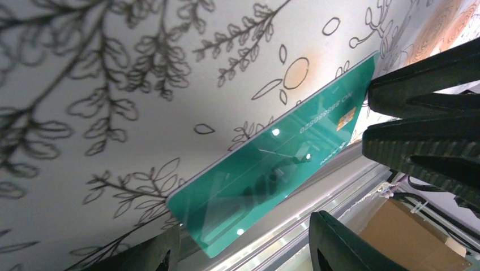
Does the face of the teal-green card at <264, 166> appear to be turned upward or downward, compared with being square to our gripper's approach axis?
downward
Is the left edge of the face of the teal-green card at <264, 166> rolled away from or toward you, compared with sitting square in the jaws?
toward me
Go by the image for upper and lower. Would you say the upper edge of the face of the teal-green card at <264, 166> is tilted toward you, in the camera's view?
yep
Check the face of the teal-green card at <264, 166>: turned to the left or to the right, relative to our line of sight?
to the right
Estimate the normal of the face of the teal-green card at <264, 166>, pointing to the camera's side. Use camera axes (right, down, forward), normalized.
x=0.61, y=0.54, z=-0.58
